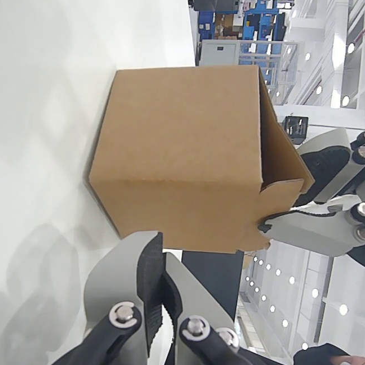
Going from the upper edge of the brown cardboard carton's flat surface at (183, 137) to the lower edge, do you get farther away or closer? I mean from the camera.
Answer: closer
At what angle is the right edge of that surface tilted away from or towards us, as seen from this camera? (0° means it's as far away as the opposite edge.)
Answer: towards us by 2°
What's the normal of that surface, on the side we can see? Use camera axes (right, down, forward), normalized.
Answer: [-0.03, -0.58, -0.81]
